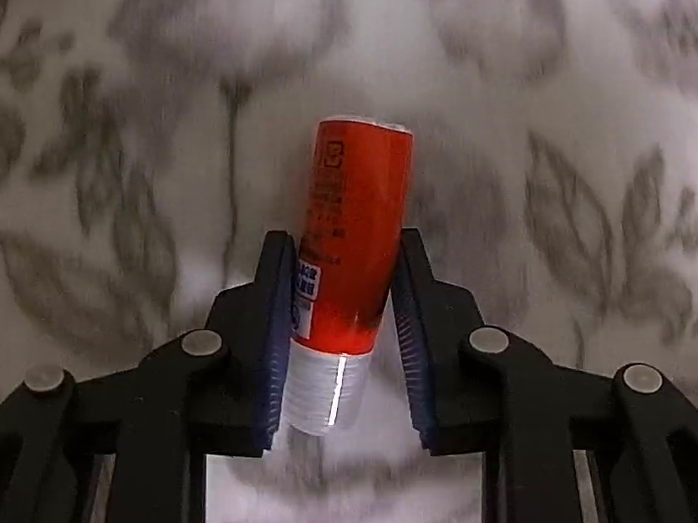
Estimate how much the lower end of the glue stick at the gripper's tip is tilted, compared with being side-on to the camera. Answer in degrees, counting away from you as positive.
16
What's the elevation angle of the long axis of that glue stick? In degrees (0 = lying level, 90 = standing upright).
7°
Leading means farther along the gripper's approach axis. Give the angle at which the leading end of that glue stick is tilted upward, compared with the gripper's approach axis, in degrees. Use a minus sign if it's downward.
72
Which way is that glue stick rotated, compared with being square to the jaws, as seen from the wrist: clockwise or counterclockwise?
clockwise
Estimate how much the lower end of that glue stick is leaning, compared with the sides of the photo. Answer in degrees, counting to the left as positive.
10
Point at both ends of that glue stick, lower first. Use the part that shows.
(316, 434) and (369, 120)
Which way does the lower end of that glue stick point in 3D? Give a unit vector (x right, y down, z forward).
(-0.16, 0.96, 0.22)
